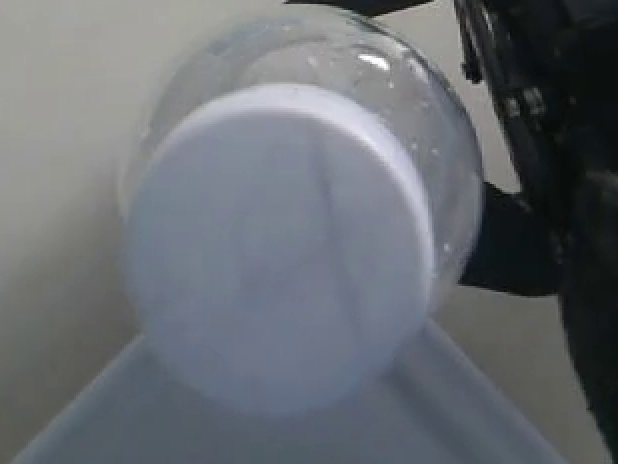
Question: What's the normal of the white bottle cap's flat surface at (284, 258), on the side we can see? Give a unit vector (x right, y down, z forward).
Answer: [-0.01, 0.19, -0.98]

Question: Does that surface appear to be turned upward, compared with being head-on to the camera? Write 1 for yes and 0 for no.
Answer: 0

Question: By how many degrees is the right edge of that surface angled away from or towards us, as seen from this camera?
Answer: 2 degrees towards us

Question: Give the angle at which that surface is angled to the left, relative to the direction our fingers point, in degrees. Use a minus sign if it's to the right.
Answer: 3

